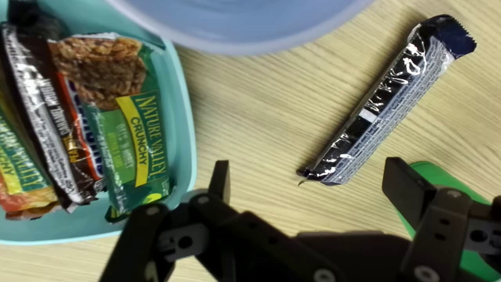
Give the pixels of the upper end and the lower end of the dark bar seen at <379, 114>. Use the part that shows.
<458, 19> and <316, 190>

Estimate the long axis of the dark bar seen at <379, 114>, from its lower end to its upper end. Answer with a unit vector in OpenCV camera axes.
[0.47, -0.76, -0.44]

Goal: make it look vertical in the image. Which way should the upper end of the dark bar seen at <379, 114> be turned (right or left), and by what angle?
Turn it 40° left.

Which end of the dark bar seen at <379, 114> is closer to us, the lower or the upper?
The upper end.

